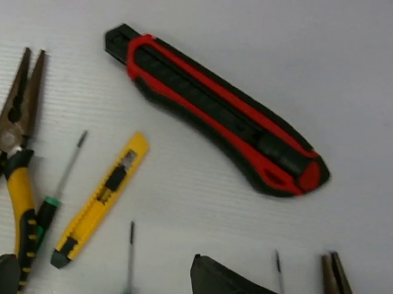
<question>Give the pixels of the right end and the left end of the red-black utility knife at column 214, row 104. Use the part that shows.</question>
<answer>column 323, row 185 and column 108, row 29</answer>
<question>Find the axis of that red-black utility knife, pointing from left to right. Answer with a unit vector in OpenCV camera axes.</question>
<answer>[0.80, 0.60, 0.08]</answer>
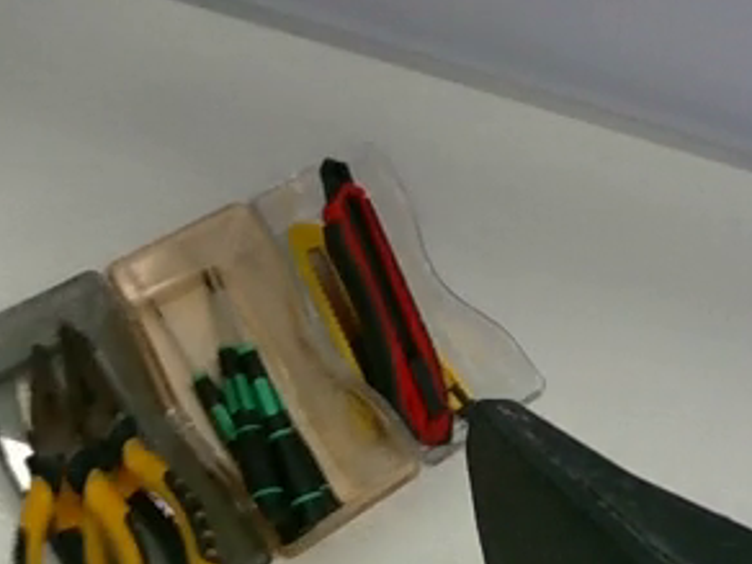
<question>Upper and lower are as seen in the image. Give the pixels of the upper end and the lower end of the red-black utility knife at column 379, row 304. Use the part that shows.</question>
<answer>column 325, row 161 and column 433, row 449</answer>
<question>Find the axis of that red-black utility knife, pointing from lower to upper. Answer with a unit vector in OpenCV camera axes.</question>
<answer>[-0.35, -0.94, 0.03]</answer>
